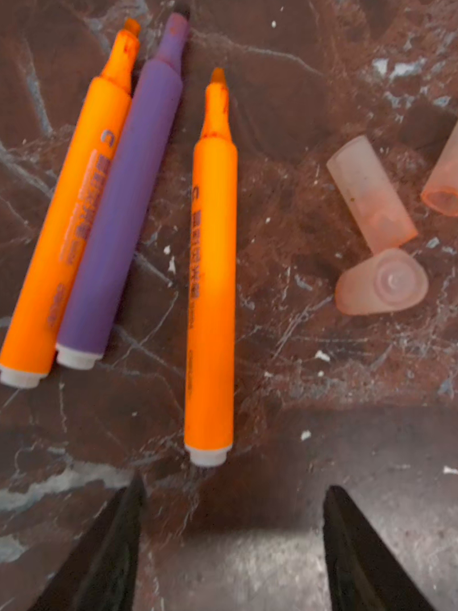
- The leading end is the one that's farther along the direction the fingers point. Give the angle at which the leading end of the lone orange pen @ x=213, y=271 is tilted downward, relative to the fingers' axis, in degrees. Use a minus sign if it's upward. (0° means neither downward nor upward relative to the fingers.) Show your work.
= Ends: upper x=219, y=68; lower x=207, y=465
Axis, lower to upper (right, down, forward): x=0.03, y=-1.00, z=0.06
Fingers: x=-0.01, y=-0.48, z=0.88
Result: -58
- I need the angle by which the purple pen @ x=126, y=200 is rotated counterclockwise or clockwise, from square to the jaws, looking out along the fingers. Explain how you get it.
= Ends: upper x=184, y=15; lower x=74, y=368
Axis, lower to upper (right, down, forward): x=0.29, y=-0.96, z=0.05
Fingers: x=-0.01, y=-0.48, z=0.88
Result: 20° clockwise.
